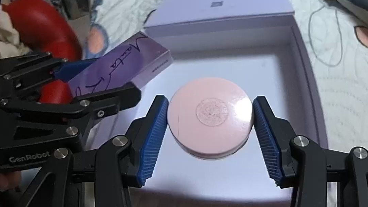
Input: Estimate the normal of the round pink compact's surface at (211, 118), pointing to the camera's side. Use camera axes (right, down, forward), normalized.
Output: [-0.18, -0.45, -0.87]
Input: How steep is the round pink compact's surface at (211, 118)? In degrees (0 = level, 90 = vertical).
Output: 4°
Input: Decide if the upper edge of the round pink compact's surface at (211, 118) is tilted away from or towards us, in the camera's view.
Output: away from us
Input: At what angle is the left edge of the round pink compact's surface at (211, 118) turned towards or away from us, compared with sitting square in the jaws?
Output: away from us by 5°
